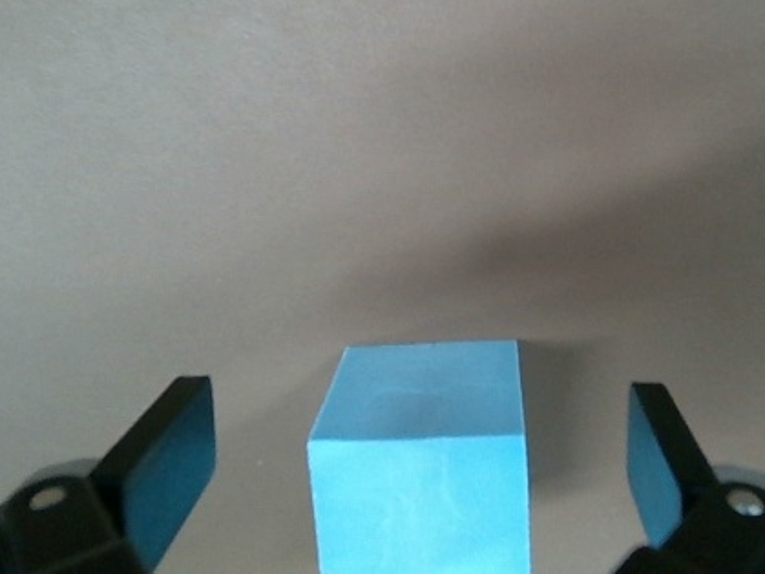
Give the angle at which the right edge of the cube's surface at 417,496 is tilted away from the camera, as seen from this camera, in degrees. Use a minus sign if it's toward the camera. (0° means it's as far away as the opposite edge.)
-8
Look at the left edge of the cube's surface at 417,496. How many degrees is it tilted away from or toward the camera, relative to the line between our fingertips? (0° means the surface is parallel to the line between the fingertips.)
3 degrees away
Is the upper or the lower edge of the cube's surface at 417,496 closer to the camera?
upper
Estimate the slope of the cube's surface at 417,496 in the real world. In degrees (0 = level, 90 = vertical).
4 degrees
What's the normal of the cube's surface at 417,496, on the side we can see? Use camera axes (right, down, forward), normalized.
x=-0.17, y=0.30, z=-0.94
